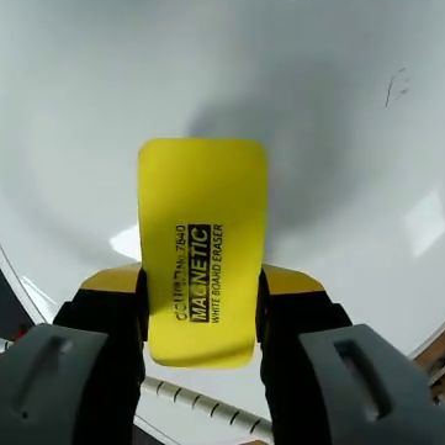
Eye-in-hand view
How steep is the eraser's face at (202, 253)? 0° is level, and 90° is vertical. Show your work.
Normal (right, down, forward): [0.07, 0.23, -0.97]
Up: [0.01, 0.24, -0.97]
Result: 3°
